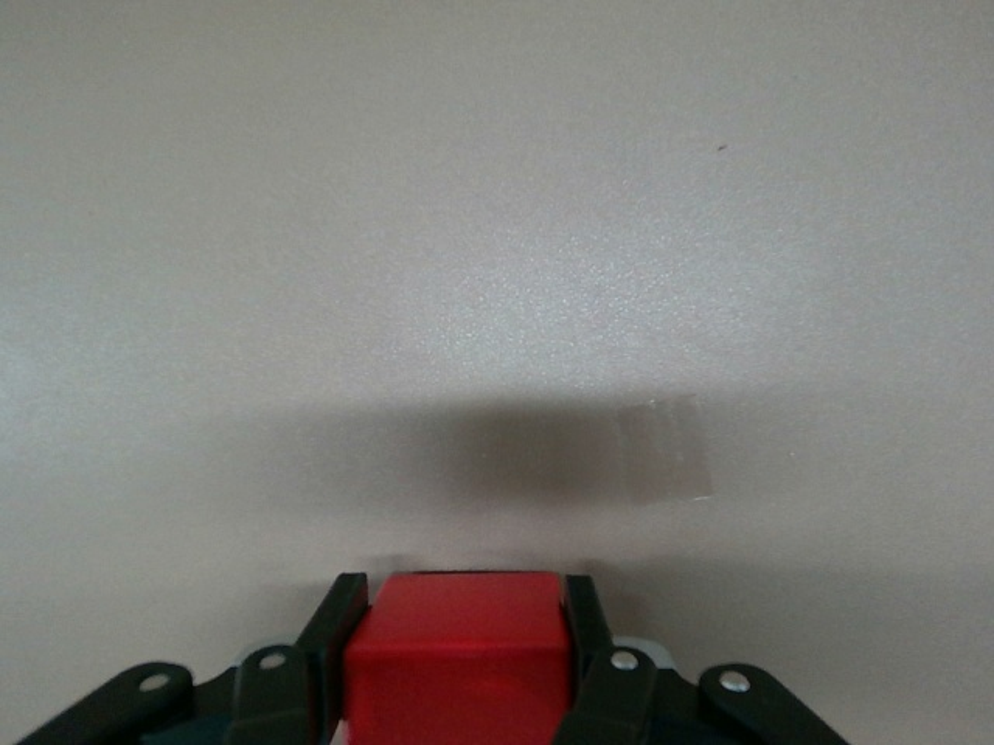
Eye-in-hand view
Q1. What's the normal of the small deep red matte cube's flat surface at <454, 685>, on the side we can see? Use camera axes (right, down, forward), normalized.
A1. [0.01, 0.03, -1.00]

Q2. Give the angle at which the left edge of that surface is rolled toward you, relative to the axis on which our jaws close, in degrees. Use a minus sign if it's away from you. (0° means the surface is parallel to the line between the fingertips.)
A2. 1

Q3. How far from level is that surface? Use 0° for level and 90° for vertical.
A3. 6 deg

